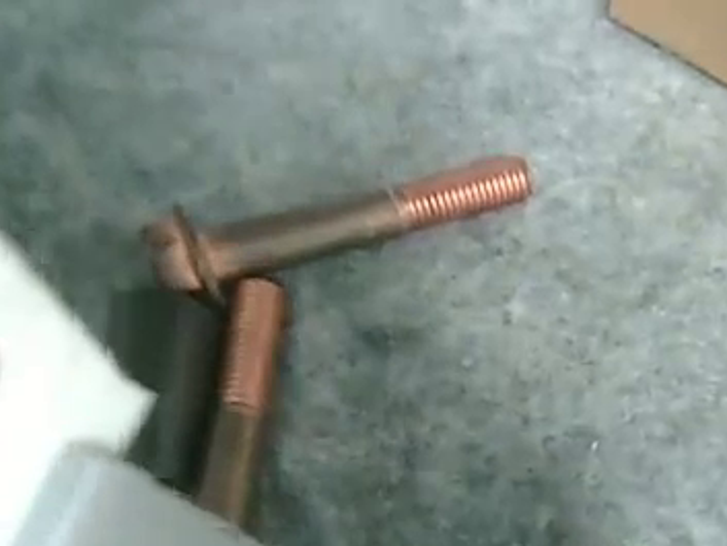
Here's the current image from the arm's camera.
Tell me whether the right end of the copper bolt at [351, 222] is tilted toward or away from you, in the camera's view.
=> Away.
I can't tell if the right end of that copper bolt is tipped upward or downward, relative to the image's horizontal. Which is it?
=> Up.
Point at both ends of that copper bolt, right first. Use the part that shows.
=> [530, 176] and [156, 272]
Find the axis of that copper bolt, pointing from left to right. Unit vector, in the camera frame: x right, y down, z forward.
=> (0.93, -0.30, 0.20)
